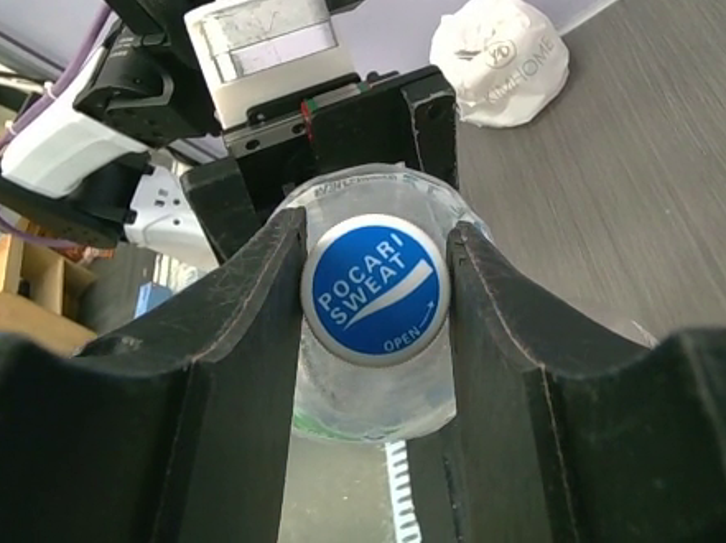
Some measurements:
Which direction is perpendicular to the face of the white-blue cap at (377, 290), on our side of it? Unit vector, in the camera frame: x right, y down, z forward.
[-0.01, -0.01, -1.00]
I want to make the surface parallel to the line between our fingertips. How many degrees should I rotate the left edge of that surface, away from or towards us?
Turn it away from us by 1 deg.
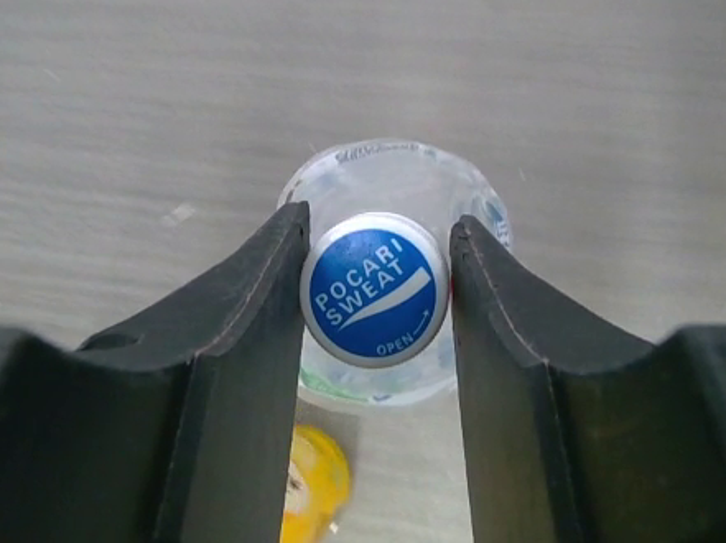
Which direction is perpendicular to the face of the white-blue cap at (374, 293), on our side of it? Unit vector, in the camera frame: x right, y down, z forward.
[-0.07, 0.13, -0.99]
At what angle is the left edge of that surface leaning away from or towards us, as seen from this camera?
Away from us by 3 deg.
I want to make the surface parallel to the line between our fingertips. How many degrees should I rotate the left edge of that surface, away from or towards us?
Turn it towards us by 2 deg.
